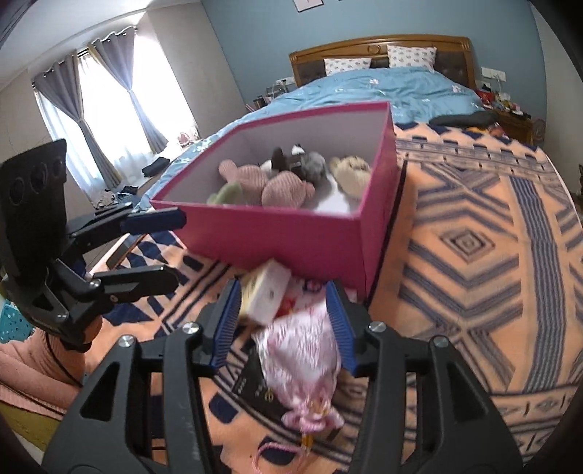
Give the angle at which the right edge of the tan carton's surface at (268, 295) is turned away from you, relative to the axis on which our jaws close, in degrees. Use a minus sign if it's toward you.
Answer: 30
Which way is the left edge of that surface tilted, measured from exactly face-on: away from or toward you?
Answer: toward
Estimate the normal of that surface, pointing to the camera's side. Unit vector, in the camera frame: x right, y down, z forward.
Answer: (0.54, -0.34, -0.77)
